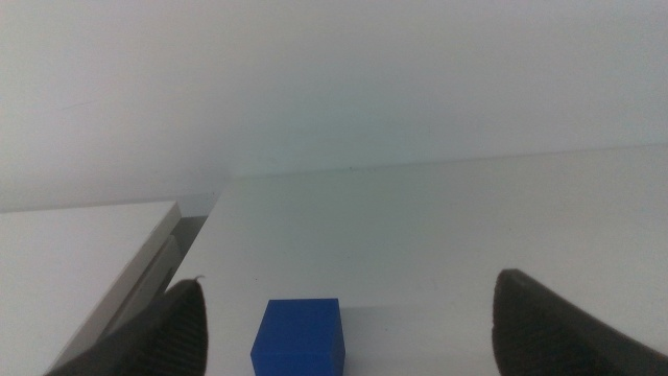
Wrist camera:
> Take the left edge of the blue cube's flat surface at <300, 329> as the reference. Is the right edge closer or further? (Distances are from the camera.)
Closer
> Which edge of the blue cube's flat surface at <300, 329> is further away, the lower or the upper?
The upper edge
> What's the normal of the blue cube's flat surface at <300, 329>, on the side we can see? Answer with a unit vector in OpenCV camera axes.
(-0.12, -0.87, -0.48)
